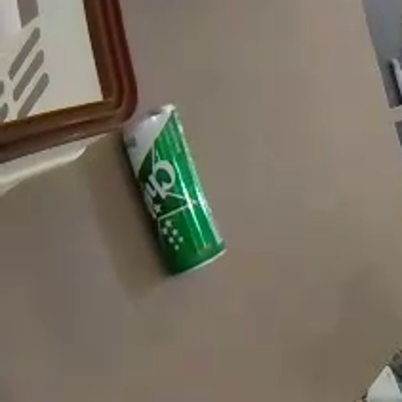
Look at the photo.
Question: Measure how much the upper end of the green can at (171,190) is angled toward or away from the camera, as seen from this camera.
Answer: Toward the camera by 3°

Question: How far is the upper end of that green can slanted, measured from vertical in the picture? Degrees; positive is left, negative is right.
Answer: 17

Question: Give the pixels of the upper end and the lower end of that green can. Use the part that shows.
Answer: (150,111) and (196,268)

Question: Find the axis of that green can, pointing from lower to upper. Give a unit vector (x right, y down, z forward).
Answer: [-0.32, -0.94, -0.07]

